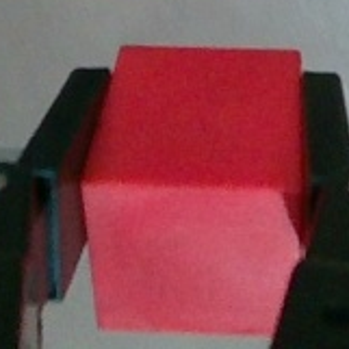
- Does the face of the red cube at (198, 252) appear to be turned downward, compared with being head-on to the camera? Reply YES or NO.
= YES
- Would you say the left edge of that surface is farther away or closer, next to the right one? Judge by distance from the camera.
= farther away
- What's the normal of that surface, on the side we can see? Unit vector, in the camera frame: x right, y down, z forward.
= (-0.15, 0.66, -0.74)
